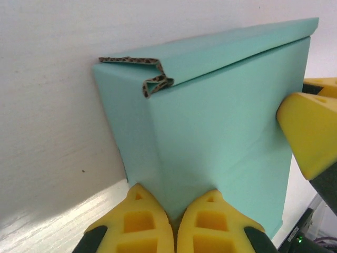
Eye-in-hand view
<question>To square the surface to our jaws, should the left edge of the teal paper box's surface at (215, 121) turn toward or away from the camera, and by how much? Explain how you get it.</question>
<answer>Normal (right, down, forward): [0.60, 0.29, -0.75]
Line between the fingertips: [1.00, 0.00, -0.01]
Result: turn it 37 degrees away from the camera</answer>
